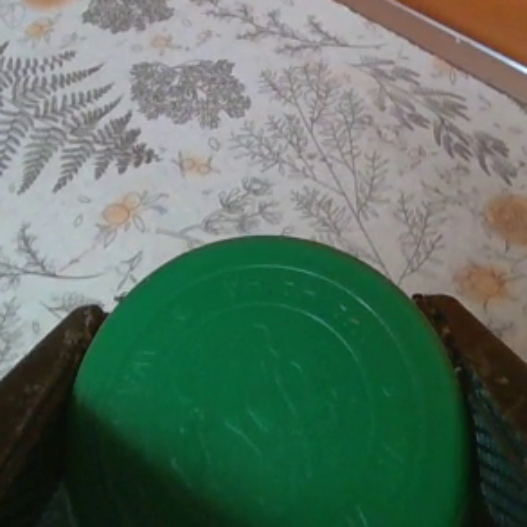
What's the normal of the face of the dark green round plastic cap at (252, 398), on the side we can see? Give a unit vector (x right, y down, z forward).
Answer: x=-0.07, y=-0.40, z=-0.91
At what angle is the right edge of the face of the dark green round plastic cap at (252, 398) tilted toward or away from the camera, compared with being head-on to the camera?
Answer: 5° toward
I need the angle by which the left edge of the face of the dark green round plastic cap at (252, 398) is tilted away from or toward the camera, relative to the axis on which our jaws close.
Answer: 4° away
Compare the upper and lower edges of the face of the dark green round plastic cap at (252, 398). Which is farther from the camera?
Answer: Upper
